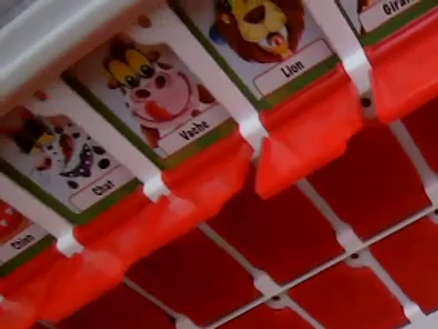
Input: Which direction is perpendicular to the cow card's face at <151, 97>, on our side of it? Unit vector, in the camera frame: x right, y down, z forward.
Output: [-0.12, 0.48, -0.87]
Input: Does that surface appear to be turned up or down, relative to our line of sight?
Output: down
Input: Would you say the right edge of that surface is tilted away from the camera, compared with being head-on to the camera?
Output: no
